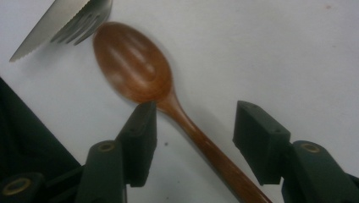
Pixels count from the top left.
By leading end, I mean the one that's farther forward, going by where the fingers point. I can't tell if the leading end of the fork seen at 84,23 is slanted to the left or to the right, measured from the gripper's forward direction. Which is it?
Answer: to the right
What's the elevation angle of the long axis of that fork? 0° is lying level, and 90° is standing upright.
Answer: 8°
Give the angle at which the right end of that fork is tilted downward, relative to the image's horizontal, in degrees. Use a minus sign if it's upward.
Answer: -32
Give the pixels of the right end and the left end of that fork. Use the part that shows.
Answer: 114,4 and 52,43
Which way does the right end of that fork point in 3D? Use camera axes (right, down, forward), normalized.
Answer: [0.75, -0.63, 0.20]
